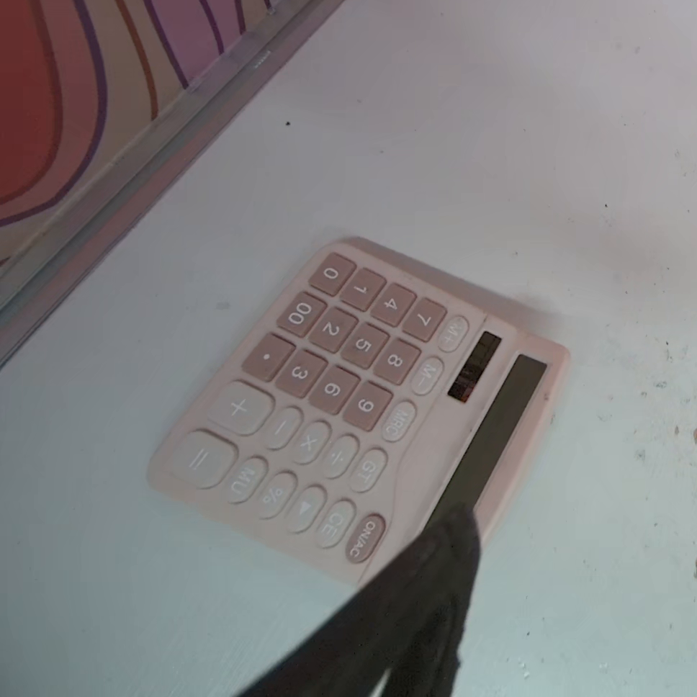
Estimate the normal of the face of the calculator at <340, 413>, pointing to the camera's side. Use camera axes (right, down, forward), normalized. (-0.39, -0.22, -0.89)
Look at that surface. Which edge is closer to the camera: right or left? Right
